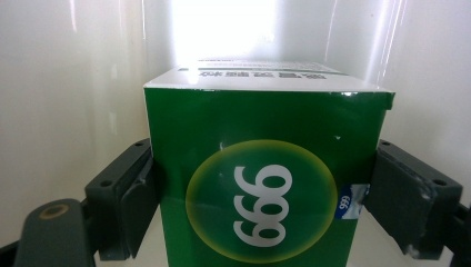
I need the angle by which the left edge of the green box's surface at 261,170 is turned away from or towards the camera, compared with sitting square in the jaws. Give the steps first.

Normal (right, down, forward): x=0.00, y=0.31, z=-0.95
Line between the fingertips: x=1.00, y=0.00, z=0.00
Result: 0 deg

